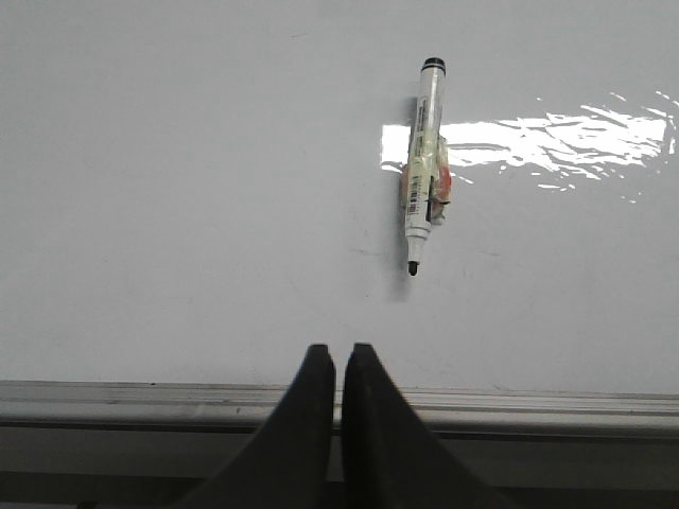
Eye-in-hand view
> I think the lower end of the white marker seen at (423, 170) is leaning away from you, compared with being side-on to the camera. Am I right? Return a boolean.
false
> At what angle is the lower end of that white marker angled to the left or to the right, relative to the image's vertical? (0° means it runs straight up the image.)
to the left by 6 degrees
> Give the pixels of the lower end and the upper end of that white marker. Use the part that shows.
(411, 275) and (435, 58)
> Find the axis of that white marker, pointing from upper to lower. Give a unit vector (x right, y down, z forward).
(-0.14, 0.96, -0.26)
